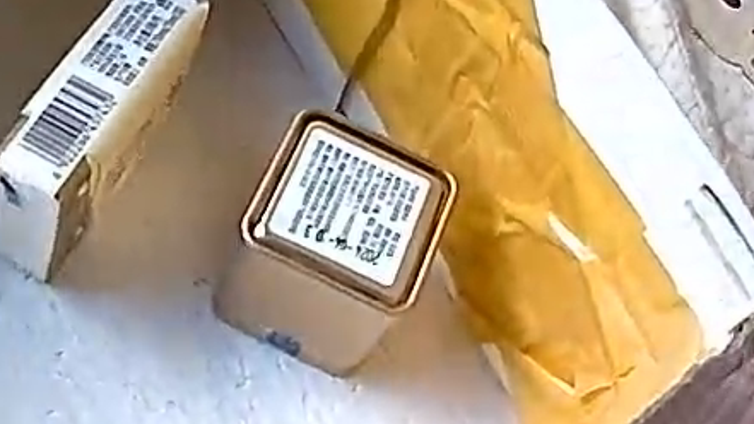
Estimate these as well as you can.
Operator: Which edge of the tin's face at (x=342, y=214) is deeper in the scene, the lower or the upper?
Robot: Upper.
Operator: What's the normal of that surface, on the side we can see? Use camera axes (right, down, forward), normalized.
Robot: [0.28, -0.44, -0.85]
